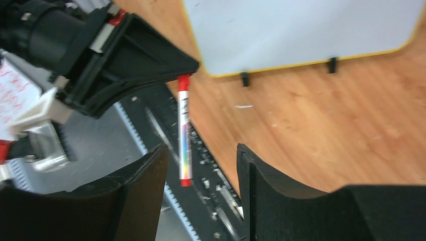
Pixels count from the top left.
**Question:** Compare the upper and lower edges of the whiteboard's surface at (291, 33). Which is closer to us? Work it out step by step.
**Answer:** Normal (right, down, forward): (-0.09, 0.76, -0.65)
Result: Upper.

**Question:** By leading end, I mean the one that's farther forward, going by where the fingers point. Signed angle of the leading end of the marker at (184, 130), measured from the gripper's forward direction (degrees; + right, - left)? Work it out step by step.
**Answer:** Ends: upper (182, 75); lower (186, 186)
Axis, lower to upper (right, down, forward): (-0.05, -0.99, 0.11)
Fingers: (0.00, -0.77, 0.64)
Result: -3

